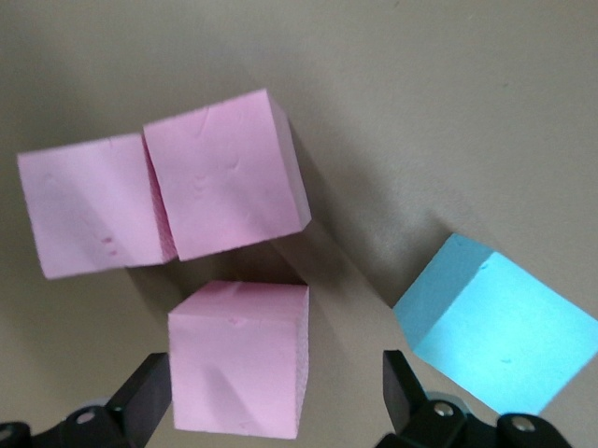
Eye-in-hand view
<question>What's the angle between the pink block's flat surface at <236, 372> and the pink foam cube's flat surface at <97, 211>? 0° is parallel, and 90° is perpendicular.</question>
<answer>2°</answer>
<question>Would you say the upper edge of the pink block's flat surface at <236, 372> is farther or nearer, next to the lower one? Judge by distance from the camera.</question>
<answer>nearer</answer>
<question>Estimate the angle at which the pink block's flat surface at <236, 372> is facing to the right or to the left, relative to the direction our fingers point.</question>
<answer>left by 6°</answer>
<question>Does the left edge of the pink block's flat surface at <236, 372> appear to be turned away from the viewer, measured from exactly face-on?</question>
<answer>yes</answer>
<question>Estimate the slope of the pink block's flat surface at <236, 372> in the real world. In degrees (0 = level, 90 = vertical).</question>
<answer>1°</answer>
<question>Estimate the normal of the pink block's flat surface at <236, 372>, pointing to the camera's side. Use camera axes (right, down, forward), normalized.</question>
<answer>(-0.10, 0.09, -0.99)</answer>
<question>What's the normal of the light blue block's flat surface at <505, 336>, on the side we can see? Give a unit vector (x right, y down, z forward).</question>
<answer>(-0.12, 0.10, -0.99)</answer>
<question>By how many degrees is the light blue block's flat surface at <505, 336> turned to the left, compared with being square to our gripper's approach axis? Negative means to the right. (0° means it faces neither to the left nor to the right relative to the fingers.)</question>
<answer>7</answer>
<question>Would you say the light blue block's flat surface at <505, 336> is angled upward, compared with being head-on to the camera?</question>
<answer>no</answer>
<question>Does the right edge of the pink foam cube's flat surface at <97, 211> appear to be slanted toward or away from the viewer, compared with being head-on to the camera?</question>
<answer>toward</answer>
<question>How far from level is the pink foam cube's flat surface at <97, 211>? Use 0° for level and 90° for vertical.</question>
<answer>2°</answer>
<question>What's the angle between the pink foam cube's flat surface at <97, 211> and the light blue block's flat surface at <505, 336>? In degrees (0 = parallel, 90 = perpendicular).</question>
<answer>3°</answer>
